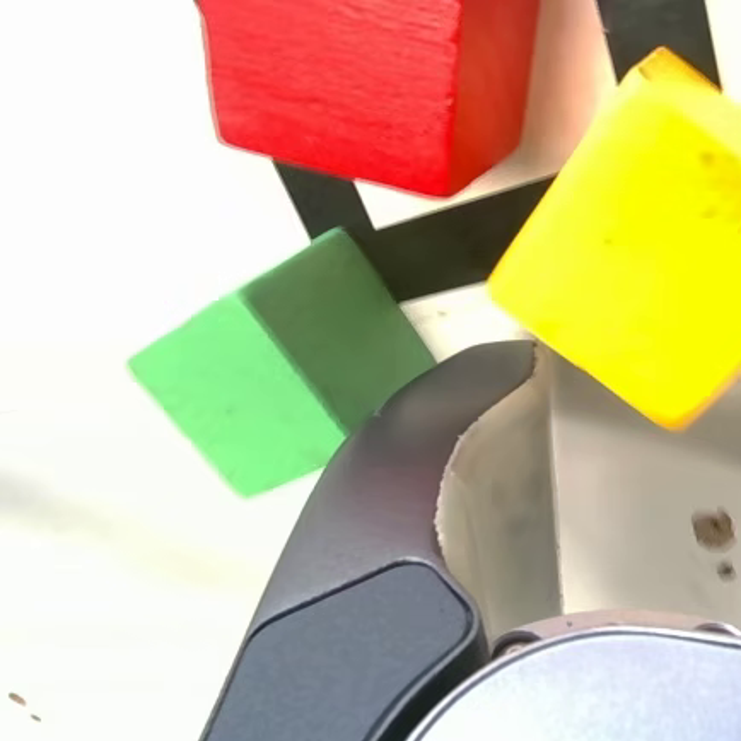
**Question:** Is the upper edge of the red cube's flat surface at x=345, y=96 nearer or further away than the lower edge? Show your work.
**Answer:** Normal (right, down, forward): (-0.46, 0.47, -0.75)
Result: nearer

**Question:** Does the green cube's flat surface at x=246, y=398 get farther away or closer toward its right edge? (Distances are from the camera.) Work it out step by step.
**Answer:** Normal (right, down, forward): (-0.44, 0.46, -0.77)
Result: closer

